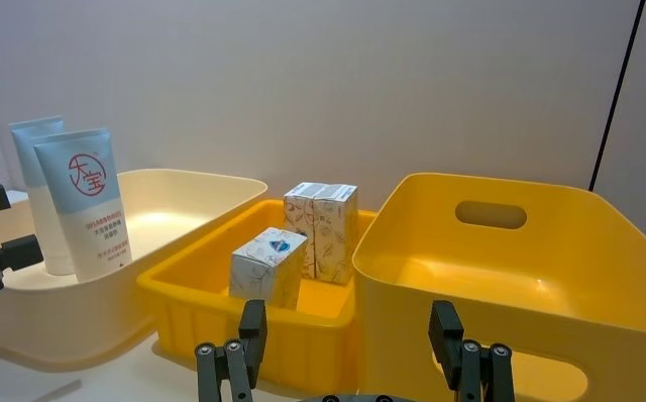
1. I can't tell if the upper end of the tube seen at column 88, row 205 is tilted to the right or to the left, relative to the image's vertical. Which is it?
to the left
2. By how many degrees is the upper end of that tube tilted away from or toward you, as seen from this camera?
toward me by 5 deg
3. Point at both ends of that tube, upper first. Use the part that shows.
column 69, row 131 and column 106, row 275
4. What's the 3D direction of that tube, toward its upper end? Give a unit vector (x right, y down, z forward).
x=-0.11, y=-0.98, z=-0.16
